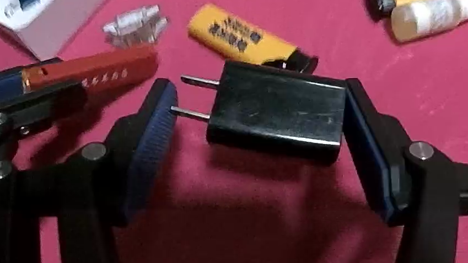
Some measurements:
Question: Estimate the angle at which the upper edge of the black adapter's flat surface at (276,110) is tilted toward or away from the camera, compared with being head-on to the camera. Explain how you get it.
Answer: Normal (right, down, forward): x=-0.04, y=-0.23, z=-0.97
Result: 17° away

